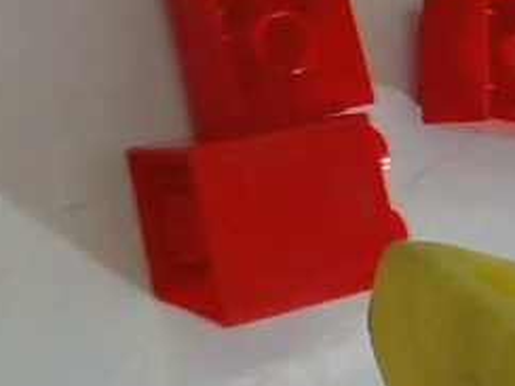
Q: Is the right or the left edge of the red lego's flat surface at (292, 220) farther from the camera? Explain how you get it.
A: Normal (right, down, forward): x=0.48, y=0.03, z=-0.87
Result: right
